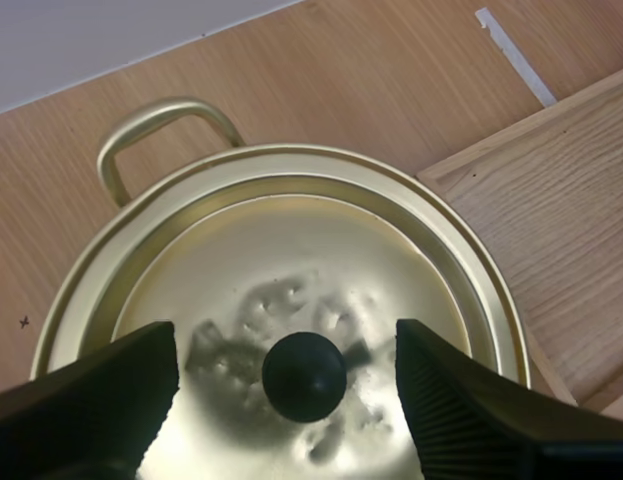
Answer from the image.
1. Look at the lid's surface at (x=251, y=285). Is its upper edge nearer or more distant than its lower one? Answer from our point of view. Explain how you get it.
Normal (right, down, forward): x=0.07, y=-0.33, z=-0.94
Result: More distant.
